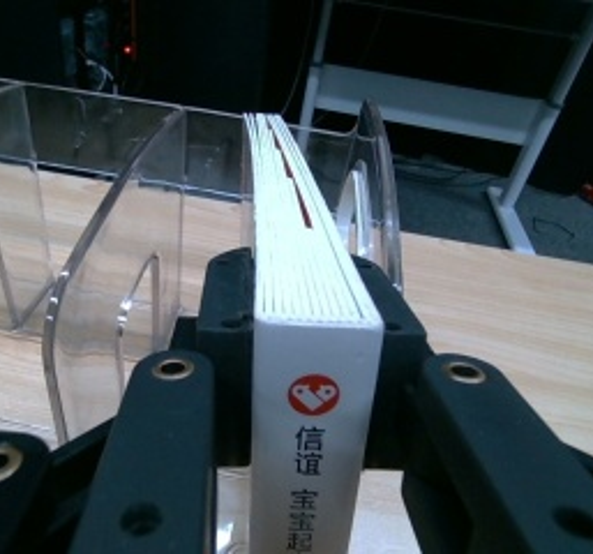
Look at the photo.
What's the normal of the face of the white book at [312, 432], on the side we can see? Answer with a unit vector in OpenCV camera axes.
(0.10, 0.38, -0.92)
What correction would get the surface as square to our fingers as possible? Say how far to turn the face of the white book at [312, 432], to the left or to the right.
turn it 1° left
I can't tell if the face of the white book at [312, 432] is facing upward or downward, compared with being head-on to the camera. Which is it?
down
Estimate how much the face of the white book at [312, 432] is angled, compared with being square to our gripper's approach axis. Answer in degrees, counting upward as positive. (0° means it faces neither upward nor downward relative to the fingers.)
-4
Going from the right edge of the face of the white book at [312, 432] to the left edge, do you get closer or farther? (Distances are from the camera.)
closer
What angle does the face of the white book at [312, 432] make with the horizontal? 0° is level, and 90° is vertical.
73°
